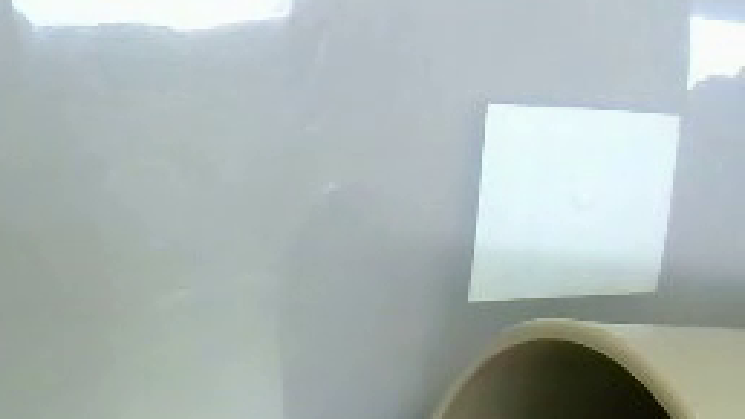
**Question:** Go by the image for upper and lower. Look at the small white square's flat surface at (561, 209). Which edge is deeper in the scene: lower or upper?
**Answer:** Lower

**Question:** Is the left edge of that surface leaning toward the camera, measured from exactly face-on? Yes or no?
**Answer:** Yes

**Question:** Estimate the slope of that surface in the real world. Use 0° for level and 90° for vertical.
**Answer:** 2 deg

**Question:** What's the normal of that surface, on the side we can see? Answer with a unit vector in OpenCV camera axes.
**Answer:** [0.46, 0.26, -0.85]

